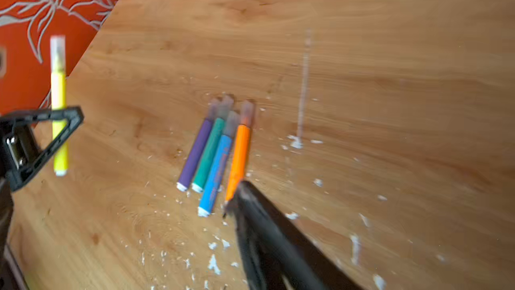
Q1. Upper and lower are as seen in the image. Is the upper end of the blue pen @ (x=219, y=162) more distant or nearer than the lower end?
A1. more distant

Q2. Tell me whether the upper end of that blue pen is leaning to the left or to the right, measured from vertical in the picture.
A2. to the right

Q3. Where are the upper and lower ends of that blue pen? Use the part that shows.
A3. (x=235, y=111) and (x=202, y=217)

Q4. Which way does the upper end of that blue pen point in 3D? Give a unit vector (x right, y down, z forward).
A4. [0.29, -0.90, 0.32]

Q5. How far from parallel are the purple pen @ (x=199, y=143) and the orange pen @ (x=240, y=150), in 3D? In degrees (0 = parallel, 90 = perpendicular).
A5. 8 degrees

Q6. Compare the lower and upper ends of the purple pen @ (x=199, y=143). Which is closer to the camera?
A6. the lower end

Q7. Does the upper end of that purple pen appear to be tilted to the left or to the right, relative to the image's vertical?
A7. to the right

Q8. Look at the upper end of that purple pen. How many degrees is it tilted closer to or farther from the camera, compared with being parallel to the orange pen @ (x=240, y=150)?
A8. closer to the camera by 4 degrees

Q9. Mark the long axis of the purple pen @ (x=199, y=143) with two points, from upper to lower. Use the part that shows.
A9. (x=217, y=99) and (x=180, y=190)

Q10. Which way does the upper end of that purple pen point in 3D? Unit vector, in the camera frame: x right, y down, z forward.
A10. [0.34, -0.88, 0.33]

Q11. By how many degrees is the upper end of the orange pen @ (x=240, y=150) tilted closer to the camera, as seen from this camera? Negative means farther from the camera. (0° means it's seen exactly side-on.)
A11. -20

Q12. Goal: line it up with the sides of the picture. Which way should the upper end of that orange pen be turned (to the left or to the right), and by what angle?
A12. turn it to the left by 11 degrees

